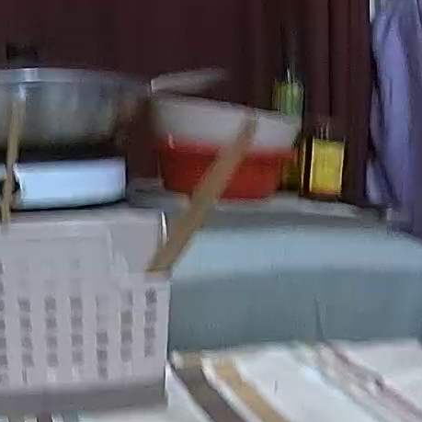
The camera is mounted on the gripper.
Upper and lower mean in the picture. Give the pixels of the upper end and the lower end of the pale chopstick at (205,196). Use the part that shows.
(256,117) and (154,275)
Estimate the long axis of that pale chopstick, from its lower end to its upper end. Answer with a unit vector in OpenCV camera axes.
[0.51, -0.78, -0.36]
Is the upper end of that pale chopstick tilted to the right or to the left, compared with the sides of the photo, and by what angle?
Right by 33°.
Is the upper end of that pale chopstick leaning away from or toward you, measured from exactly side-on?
Toward.
